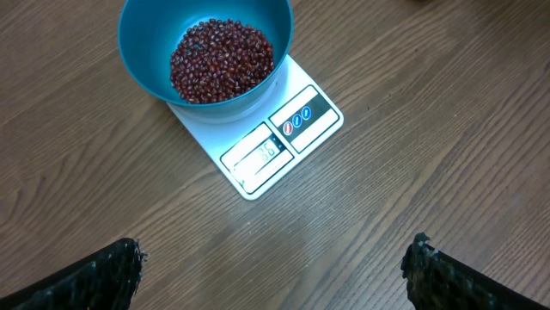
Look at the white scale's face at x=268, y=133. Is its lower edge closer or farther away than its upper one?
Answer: closer
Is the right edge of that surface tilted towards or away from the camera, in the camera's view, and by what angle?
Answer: away from the camera by 2 degrees
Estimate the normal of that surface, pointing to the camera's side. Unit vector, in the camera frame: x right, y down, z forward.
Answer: (0.05, -0.14, -0.99)
